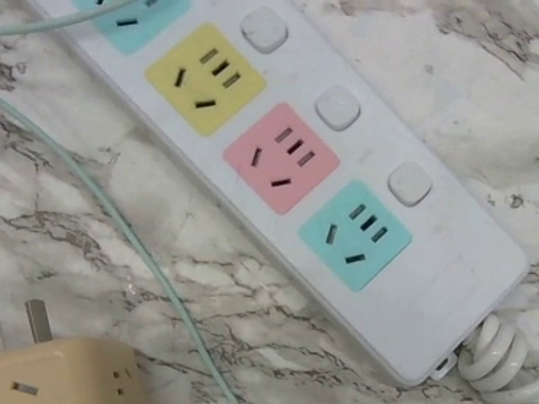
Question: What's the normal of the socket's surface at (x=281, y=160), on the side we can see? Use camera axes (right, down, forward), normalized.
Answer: (-0.05, -0.29, -0.95)

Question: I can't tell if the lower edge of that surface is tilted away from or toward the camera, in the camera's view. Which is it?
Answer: Toward the camera

